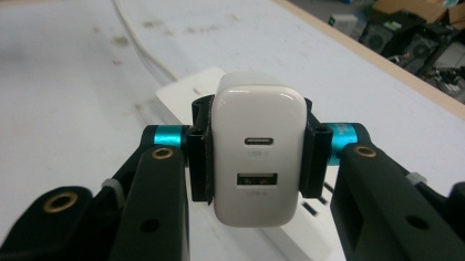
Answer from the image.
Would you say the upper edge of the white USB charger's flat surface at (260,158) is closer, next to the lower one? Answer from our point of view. yes
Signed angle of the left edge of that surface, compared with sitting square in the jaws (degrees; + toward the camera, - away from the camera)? 1
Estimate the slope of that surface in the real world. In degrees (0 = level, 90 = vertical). 59 degrees
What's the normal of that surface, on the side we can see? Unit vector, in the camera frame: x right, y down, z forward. [0.03, 0.31, -0.95]
